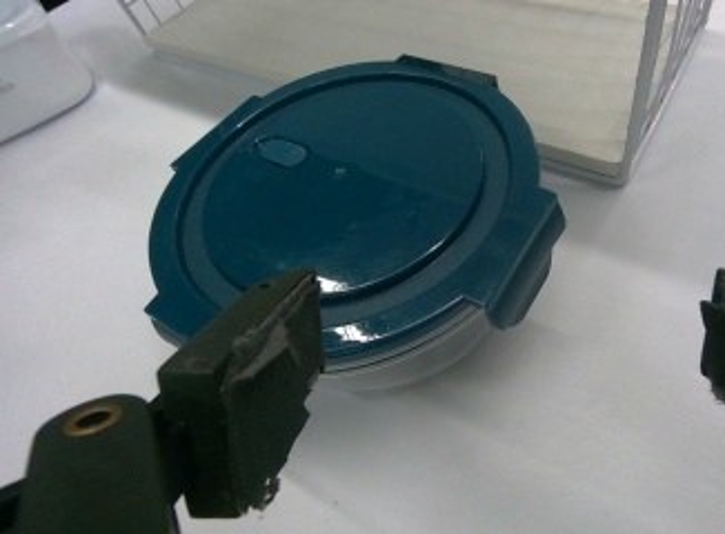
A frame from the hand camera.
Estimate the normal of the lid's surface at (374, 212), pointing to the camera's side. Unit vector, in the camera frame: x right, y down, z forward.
[-0.30, -0.55, -0.78]

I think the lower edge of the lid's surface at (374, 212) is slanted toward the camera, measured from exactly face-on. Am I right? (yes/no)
yes

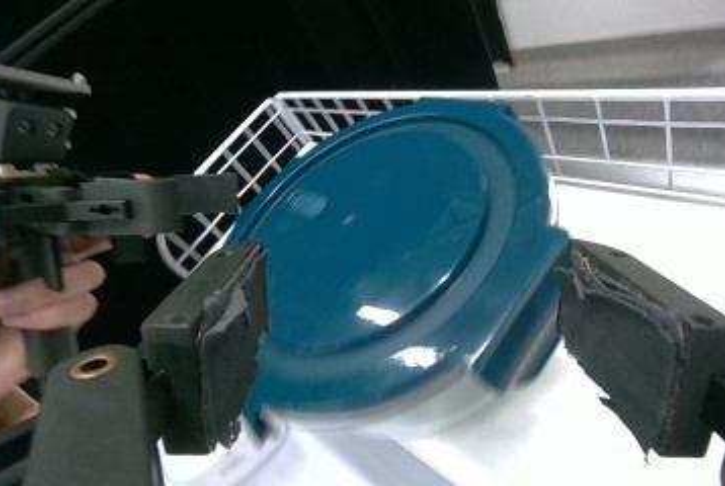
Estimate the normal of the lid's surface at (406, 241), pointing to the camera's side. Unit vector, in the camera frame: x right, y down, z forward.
[-0.50, -0.57, -0.65]

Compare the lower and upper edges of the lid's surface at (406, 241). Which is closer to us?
lower

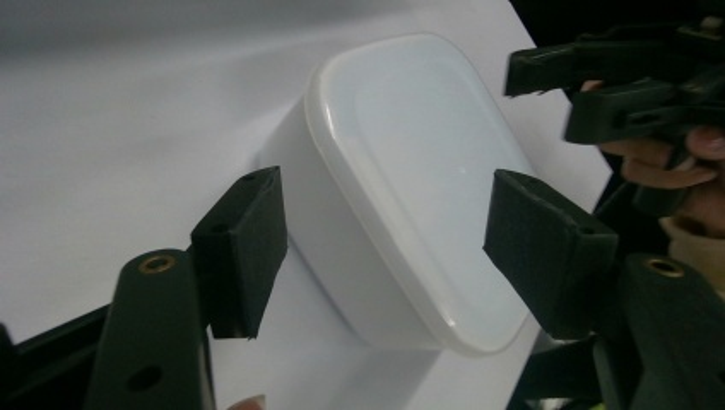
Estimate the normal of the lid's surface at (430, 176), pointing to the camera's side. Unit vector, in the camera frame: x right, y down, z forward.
[0.60, -0.28, -0.75]

